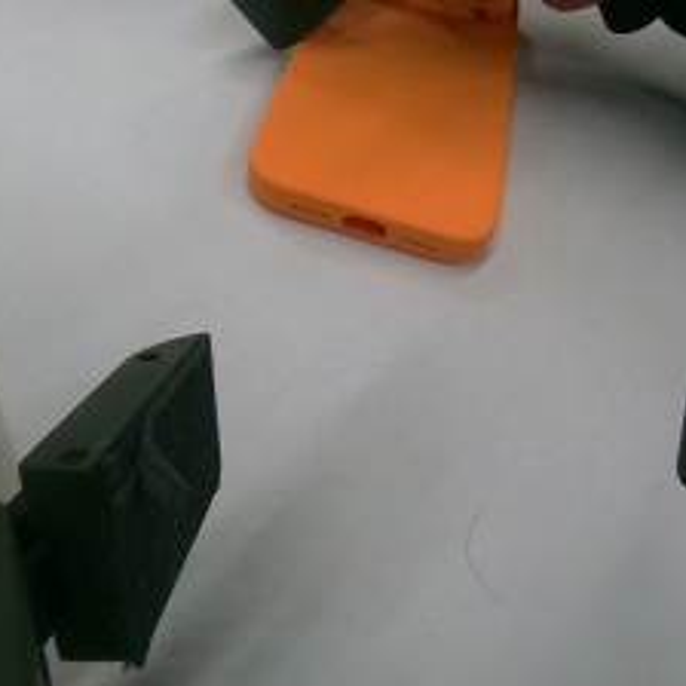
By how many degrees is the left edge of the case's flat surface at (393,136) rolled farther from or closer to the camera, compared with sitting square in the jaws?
closer to the camera by 13°

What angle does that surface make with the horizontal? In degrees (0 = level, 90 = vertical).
1°

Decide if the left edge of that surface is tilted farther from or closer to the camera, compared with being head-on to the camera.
closer to the camera

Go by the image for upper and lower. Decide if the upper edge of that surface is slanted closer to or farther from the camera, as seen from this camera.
farther from the camera

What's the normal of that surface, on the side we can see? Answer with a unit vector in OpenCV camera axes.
(0.17, -0.54, -0.82)

